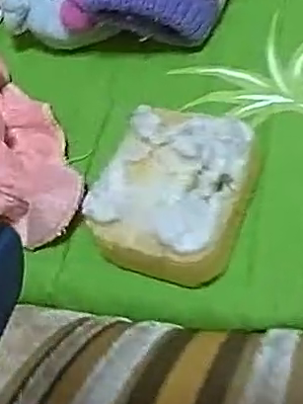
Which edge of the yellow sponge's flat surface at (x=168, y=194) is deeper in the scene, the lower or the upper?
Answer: The upper edge.
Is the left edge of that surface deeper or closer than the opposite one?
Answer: Deeper.
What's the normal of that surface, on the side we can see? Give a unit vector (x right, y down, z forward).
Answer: [-0.32, -0.43, -0.84]
